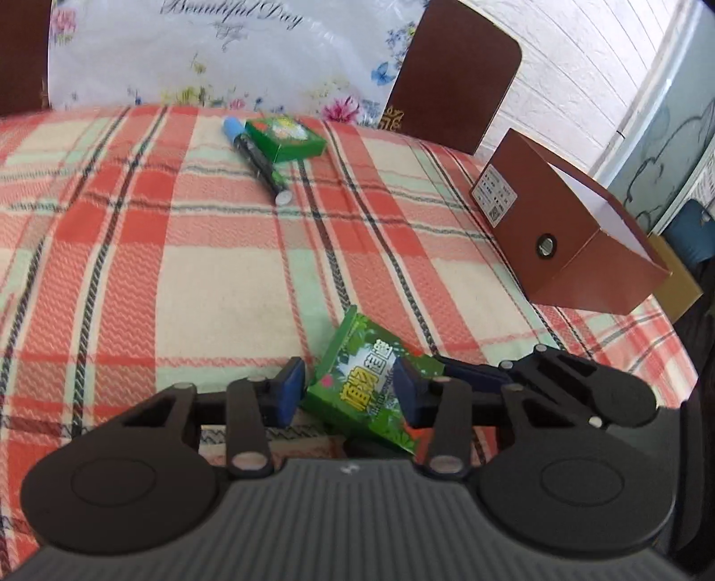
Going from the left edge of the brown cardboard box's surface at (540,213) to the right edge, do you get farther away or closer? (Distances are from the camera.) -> Closer
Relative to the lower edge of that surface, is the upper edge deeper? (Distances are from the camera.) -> Yes
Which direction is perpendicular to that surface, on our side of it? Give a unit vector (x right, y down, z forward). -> [-0.93, -0.11, -0.36]
